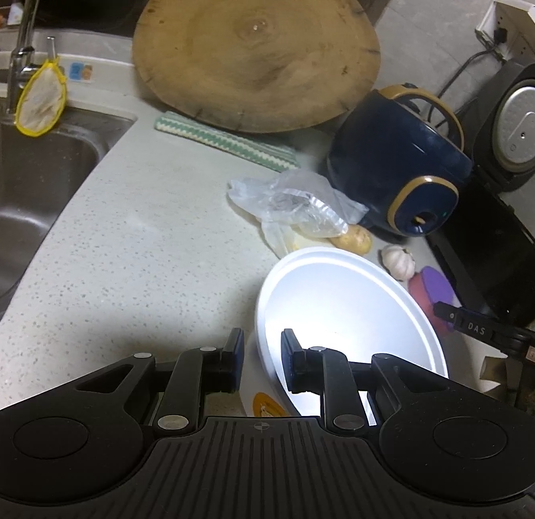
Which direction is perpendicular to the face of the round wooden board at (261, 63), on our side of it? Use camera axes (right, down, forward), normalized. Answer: x=0.05, y=0.46, z=-0.89
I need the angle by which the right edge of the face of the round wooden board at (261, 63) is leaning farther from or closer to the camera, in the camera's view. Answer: farther by 2 degrees
